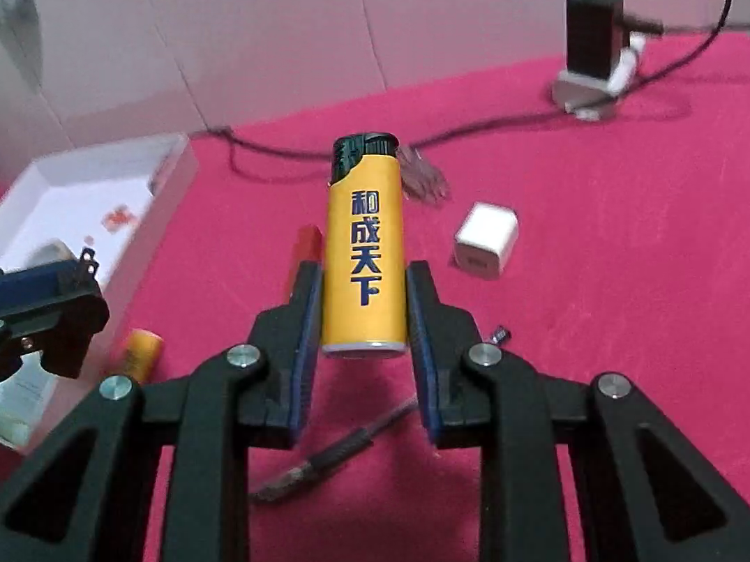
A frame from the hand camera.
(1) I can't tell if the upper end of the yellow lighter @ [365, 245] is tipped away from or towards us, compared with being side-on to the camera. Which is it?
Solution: away from us
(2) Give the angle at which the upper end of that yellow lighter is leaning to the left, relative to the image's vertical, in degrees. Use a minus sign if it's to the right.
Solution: -1
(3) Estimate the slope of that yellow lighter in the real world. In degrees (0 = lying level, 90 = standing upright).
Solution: 10°
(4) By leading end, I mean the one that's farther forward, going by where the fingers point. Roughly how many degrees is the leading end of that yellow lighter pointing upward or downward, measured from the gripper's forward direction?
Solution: 33° upward
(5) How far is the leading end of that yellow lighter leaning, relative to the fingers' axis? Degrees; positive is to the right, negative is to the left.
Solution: 1
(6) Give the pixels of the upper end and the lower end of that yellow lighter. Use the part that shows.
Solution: [366, 131] and [363, 357]
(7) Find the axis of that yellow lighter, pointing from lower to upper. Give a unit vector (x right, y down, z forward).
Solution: [0.00, -0.90, 0.44]
